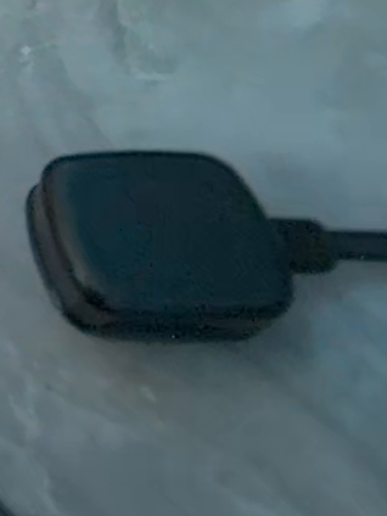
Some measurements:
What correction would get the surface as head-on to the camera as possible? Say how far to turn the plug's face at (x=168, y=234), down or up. Turn it down by 22°.
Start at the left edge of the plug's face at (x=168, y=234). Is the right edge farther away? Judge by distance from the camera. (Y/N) Y
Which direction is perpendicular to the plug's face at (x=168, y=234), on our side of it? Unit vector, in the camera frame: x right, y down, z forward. (0.24, -0.35, -0.90)
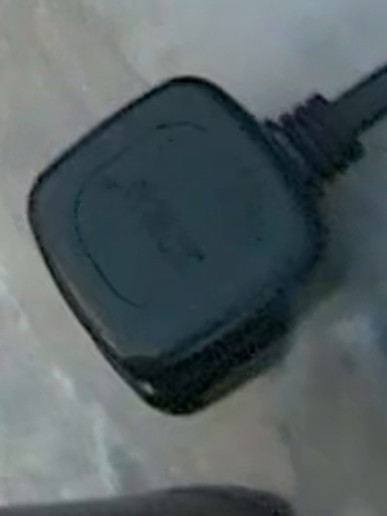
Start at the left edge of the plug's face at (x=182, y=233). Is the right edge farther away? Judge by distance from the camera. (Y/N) N
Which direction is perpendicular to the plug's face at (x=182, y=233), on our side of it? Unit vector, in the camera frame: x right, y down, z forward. (-0.22, -0.22, -0.95)
